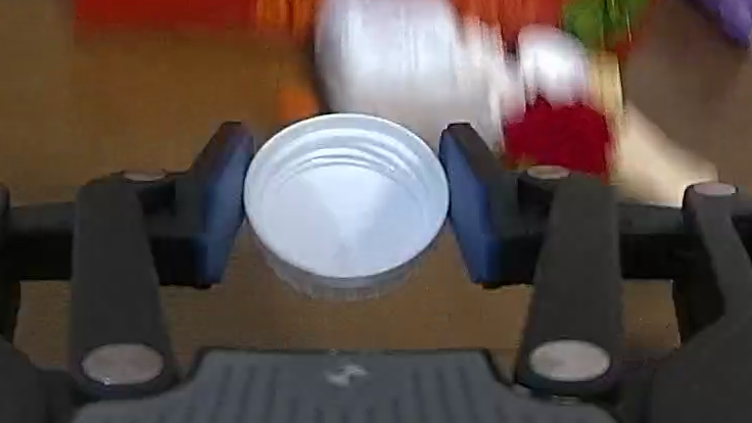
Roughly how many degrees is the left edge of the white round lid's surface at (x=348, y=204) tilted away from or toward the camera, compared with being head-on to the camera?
Toward the camera by 4°.
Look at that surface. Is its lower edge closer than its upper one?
Yes.
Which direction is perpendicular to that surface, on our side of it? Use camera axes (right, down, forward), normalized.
(0.10, -0.32, -0.94)
